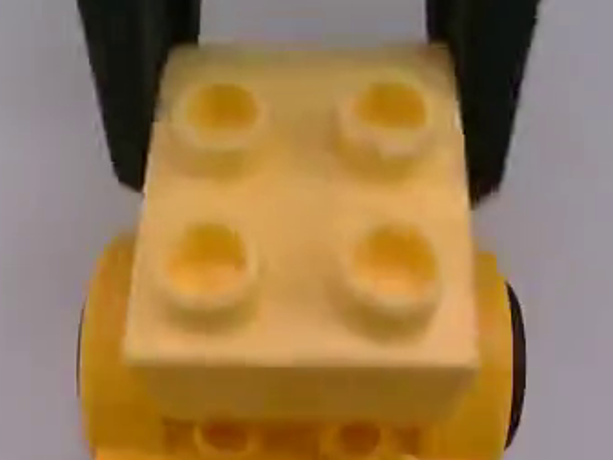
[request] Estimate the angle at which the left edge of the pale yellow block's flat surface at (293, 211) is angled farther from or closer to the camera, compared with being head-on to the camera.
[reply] 0 degrees
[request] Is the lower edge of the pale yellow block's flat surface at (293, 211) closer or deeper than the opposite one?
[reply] closer
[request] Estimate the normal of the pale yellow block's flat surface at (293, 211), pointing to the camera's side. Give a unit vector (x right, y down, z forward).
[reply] (0.01, -0.47, -0.89)
